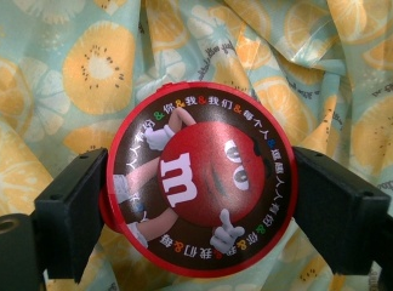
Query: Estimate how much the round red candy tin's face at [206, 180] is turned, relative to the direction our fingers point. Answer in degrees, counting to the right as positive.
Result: 5
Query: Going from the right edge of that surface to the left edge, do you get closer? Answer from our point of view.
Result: yes
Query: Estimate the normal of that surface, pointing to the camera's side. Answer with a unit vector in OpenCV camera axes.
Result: x=0.17, y=-0.11, z=-0.98
